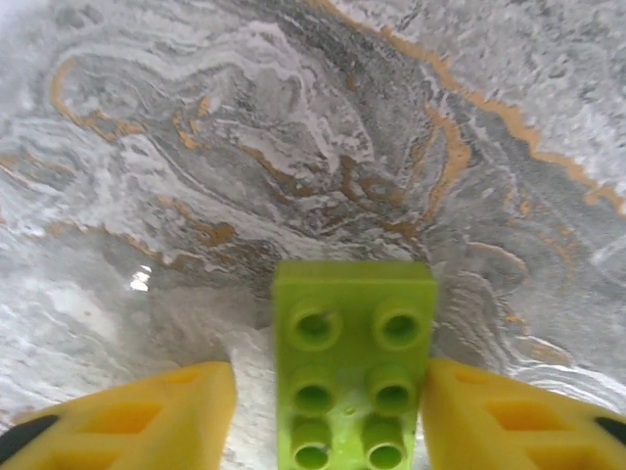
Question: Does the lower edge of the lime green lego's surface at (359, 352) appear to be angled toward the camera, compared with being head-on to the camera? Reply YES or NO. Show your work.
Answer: Normal (right, down, forward): x=0.02, y=0.33, z=-0.94
Result: NO

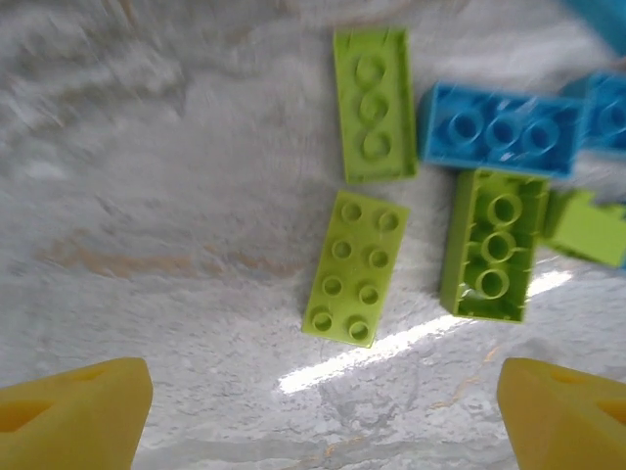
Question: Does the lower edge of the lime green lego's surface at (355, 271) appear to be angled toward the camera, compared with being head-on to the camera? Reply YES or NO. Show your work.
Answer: Normal (right, down, forward): x=0.01, y=0.08, z=-1.00
Result: NO

